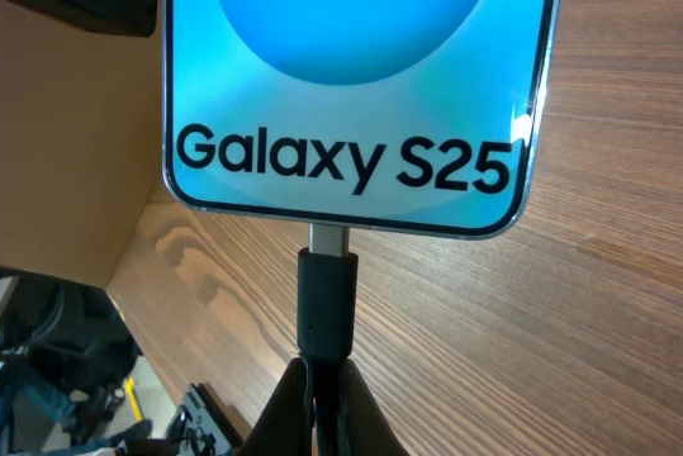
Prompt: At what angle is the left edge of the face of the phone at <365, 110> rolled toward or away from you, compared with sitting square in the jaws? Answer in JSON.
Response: {"direction": "away", "degrees": 7}

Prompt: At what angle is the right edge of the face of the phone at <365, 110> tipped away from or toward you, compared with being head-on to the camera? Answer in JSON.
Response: {"direction": "toward", "degrees": 2}

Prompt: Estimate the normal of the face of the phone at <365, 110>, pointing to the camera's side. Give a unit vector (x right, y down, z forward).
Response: x=-0.09, y=0.16, z=-0.98

